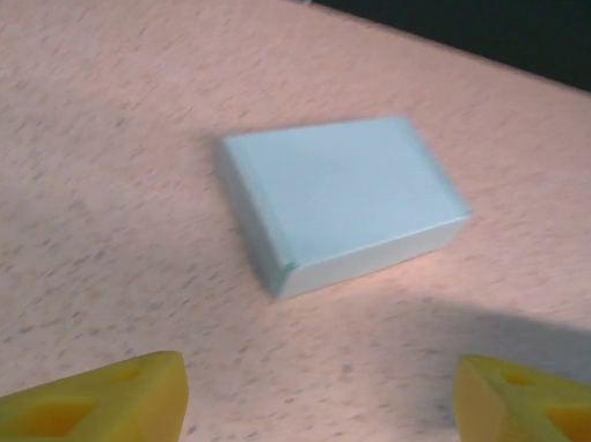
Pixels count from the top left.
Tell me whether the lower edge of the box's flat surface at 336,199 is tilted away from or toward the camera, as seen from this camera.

toward the camera

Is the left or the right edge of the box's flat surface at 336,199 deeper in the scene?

the right edge

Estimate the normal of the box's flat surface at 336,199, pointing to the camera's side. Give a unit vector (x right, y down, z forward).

(0.27, -0.54, -0.80)

